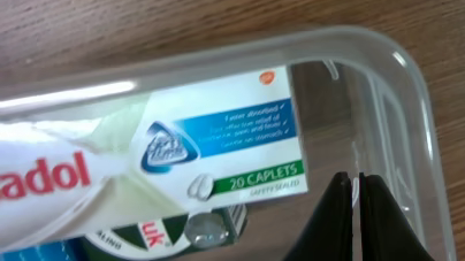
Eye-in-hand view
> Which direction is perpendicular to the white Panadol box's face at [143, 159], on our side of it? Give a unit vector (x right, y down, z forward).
(-0.17, 0.34, -0.93)
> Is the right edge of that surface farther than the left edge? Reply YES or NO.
NO
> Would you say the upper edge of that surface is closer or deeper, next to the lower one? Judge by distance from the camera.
closer
